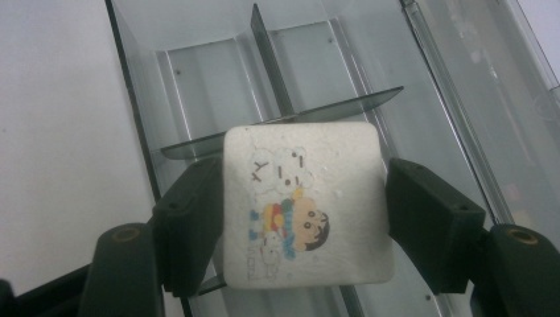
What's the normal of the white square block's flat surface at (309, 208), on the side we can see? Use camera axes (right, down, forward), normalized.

x=0.02, y=-0.18, z=-0.98

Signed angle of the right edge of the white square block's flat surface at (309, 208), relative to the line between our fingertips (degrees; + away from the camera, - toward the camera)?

1

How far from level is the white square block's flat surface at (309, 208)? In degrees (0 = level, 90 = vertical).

8°

